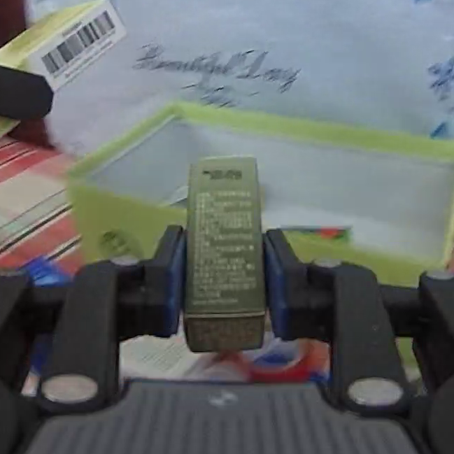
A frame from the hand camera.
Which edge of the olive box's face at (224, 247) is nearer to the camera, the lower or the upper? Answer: lower
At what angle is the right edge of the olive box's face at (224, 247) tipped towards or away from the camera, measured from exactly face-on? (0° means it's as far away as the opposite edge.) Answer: towards by 7 deg
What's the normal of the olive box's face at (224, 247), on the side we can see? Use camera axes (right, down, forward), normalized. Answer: x=-0.10, y=-0.61, z=-0.79
